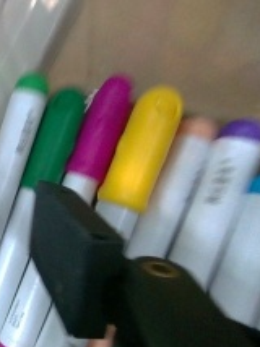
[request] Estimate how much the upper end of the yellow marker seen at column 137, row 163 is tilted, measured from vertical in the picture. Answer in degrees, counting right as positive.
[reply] 22
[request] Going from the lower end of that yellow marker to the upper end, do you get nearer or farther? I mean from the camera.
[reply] farther
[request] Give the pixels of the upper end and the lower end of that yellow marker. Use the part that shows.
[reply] column 168, row 87 and column 108, row 232
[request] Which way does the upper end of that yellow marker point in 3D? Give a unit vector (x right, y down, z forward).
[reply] x=0.32, y=-0.92, z=0.22
